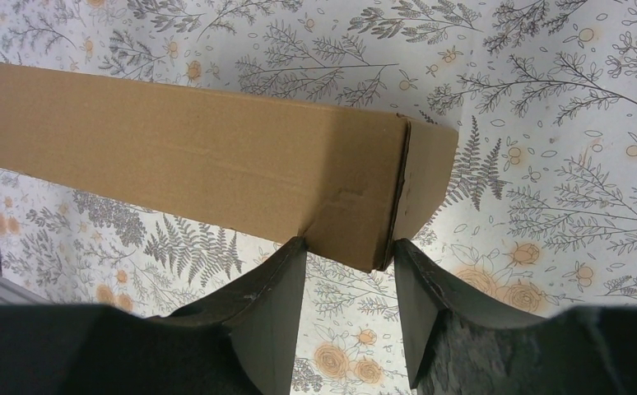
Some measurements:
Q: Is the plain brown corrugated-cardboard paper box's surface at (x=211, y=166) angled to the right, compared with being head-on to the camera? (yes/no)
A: no
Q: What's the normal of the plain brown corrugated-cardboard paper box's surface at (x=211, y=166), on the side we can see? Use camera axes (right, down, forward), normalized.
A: (-0.40, 0.07, -0.91)
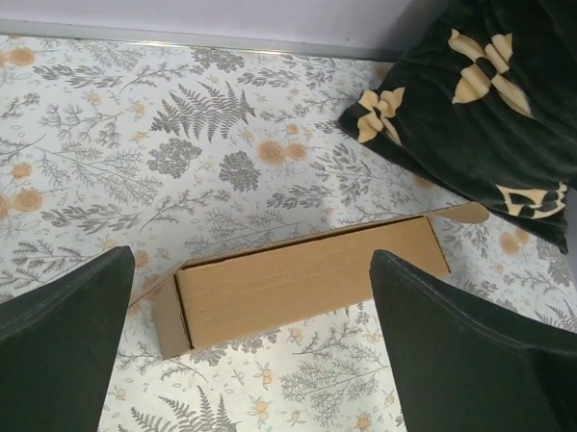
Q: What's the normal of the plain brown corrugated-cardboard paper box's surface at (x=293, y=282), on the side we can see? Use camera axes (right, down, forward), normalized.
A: (0.39, -0.25, -0.88)
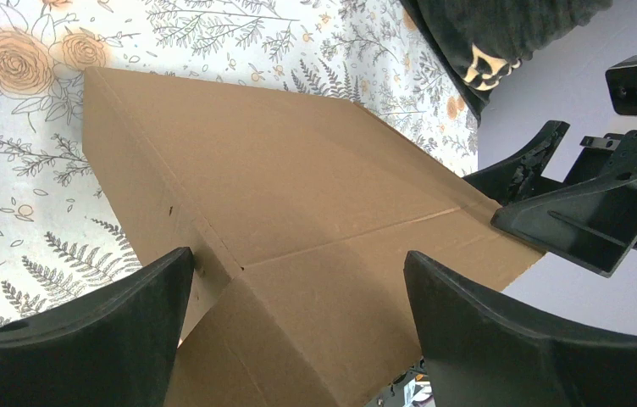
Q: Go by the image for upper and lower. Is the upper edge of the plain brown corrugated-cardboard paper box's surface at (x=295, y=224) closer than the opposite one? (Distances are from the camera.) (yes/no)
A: no
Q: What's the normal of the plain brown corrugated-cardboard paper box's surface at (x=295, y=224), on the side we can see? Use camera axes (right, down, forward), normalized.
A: (0.39, -0.78, -0.49)
